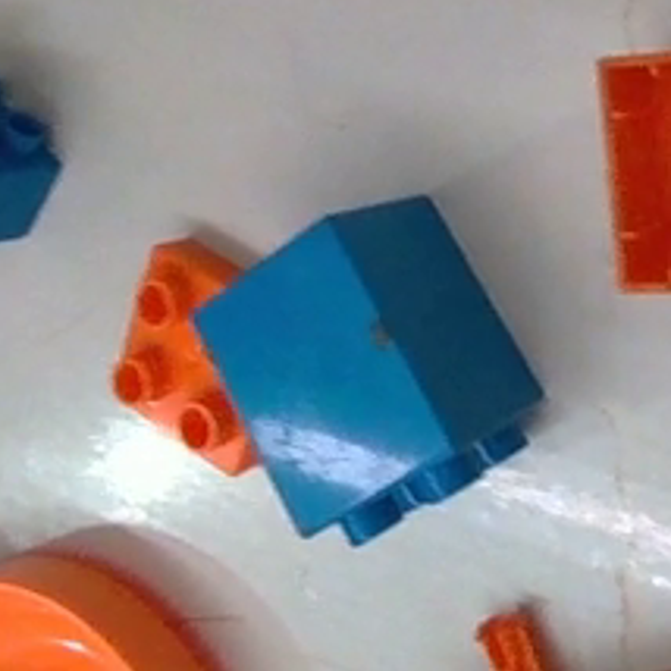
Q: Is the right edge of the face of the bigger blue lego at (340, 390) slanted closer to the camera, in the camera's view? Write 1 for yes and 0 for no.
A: 1
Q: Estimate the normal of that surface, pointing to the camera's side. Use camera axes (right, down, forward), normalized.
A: (-0.54, 0.19, -0.82)
